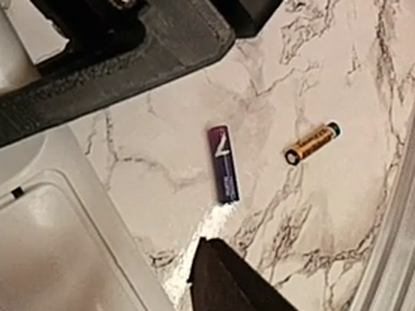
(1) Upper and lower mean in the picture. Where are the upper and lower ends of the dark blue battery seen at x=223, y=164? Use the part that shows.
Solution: x=217, y=126 and x=229, y=202
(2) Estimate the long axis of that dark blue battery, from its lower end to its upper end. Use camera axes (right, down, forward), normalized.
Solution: x=-0.18, y=-0.97, z=0.16
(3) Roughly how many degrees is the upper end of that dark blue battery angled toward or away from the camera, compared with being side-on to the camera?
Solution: 8 degrees away from the camera
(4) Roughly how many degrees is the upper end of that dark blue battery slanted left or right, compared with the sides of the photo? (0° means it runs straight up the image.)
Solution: 10 degrees left
